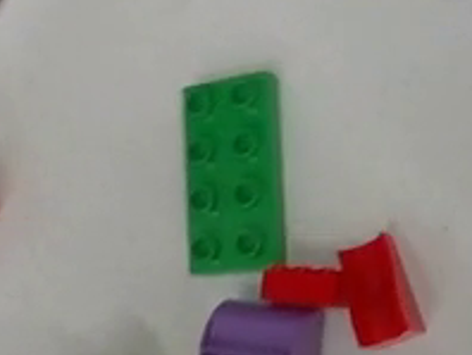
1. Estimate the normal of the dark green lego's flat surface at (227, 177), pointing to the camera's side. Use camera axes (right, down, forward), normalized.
[-0.44, -0.17, -0.88]
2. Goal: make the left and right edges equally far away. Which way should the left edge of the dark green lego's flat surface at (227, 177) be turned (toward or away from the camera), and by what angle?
turn it 27 deg toward the camera
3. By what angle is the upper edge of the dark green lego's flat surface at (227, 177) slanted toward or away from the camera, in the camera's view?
11 deg away from the camera
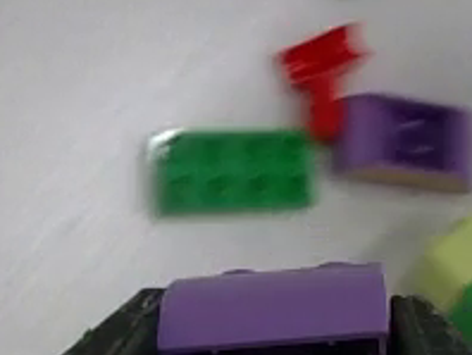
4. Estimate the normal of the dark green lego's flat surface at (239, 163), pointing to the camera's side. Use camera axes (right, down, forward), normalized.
[0.22, -0.28, -0.93]
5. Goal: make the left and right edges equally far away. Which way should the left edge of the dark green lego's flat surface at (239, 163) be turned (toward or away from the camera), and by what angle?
turn it 14 deg away from the camera
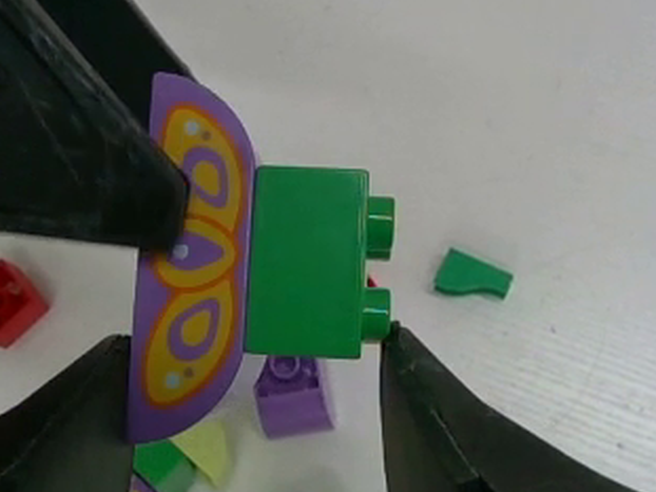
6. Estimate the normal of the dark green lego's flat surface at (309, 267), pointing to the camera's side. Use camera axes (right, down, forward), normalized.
[-0.02, -0.14, -0.99]
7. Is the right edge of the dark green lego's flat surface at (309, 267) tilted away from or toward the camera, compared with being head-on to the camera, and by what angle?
2 deg toward the camera
